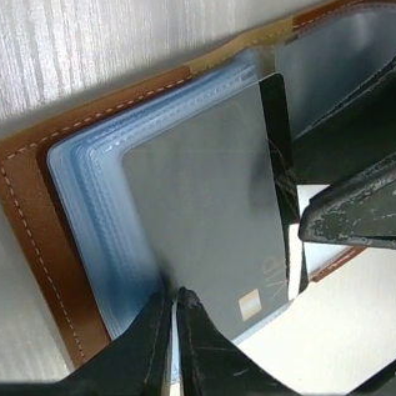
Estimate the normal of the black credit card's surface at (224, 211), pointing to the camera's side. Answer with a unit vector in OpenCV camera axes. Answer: [0.58, 0.31, -0.75]
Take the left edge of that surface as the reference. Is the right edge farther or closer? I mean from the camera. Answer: farther
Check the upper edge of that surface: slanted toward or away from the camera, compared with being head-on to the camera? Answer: toward the camera
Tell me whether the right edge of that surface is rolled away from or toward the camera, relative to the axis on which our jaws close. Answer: away from the camera
